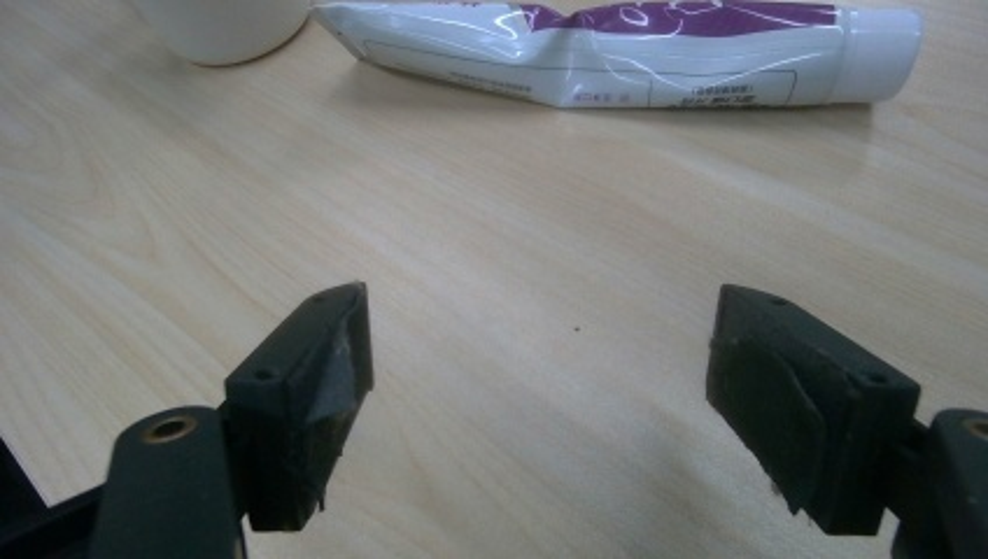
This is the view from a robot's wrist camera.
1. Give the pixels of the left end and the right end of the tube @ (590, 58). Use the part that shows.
(318, 43) and (909, 76)
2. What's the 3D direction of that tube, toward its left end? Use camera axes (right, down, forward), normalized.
x=-0.97, y=-0.14, z=0.18
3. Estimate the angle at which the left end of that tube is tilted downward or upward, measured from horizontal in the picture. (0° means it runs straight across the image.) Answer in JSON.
{"direction": "up", "degrees": 3}
